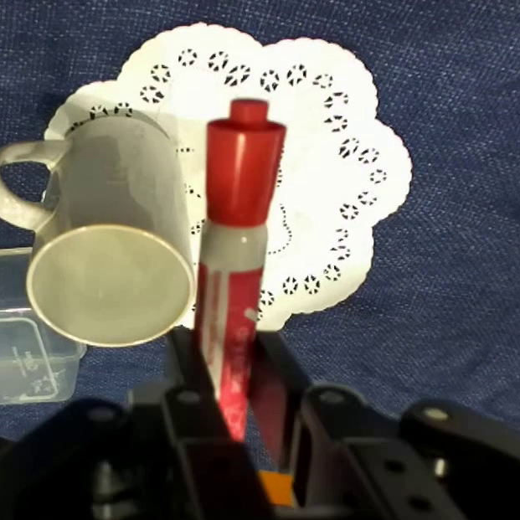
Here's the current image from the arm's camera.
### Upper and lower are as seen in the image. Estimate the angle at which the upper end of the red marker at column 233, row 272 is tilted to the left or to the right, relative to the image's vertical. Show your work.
Ends: upper column 244, row 99; lower column 222, row 438
Result: right by 4 degrees

